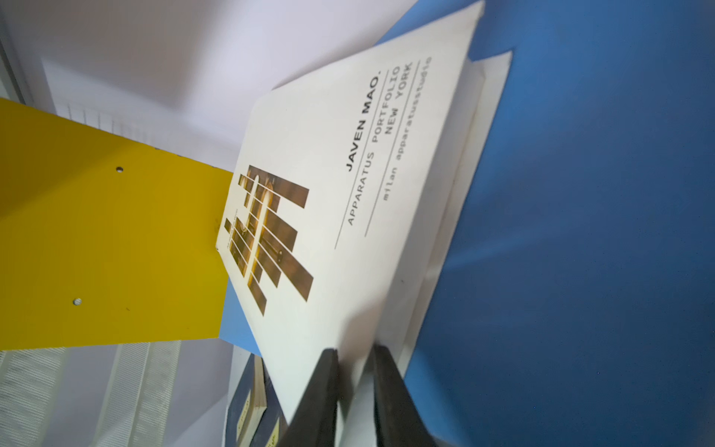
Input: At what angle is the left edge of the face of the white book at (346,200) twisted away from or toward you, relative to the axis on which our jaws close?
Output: Away by 50°
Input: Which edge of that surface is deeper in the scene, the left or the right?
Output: Left
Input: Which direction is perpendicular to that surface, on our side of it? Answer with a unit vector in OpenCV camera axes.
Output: x=-0.75, y=-0.21, z=-0.63
